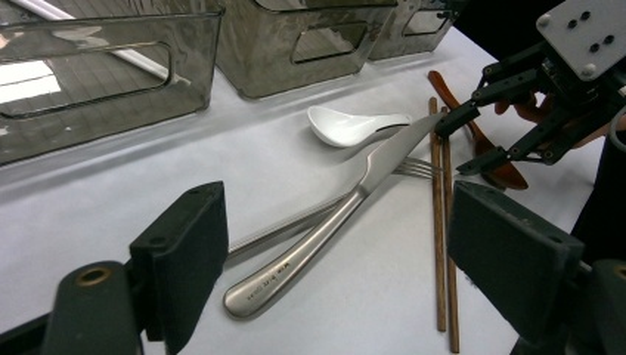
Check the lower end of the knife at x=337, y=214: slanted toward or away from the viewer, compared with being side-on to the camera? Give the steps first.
Ends: lower x=238, y=323; upper x=434, y=107
Axis, upper to lower (right, down, forward): (-0.63, 0.59, -0.51)
Result: Toward.

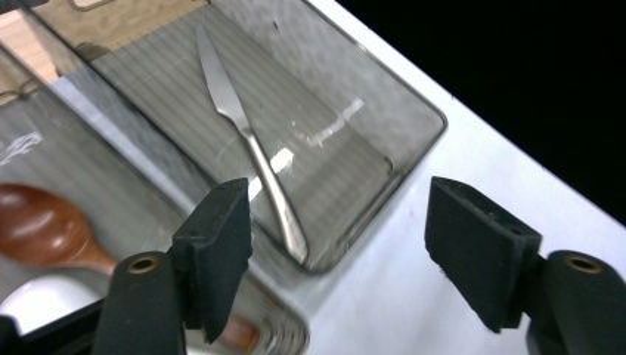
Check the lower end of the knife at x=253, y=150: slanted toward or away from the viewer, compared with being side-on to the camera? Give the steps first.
Ends: lower x=308, y=260; upper x=192, y=27
Axis, upper to lower (right, down, forward): (0.46, 0.84, -0.28)
Result: Toward.

